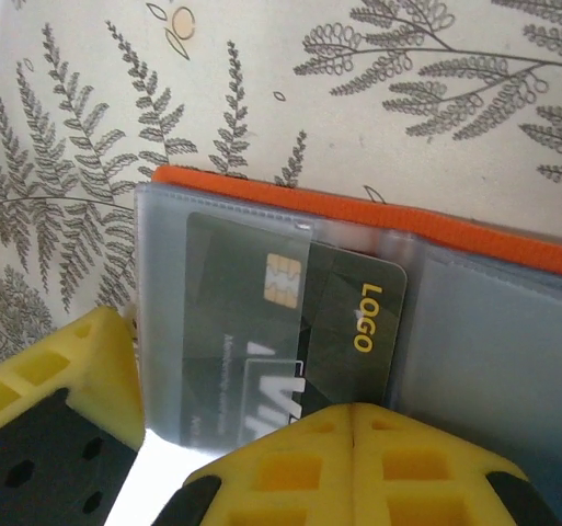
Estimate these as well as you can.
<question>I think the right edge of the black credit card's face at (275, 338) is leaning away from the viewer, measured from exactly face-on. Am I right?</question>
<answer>no</answer>
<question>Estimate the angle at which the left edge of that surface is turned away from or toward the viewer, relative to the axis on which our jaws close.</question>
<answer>away by 25°</answer>
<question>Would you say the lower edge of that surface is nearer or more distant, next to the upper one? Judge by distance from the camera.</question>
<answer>more distant</answer>
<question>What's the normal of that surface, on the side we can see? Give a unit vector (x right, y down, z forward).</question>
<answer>(-0.54, 0.23, -0.81)</answer>
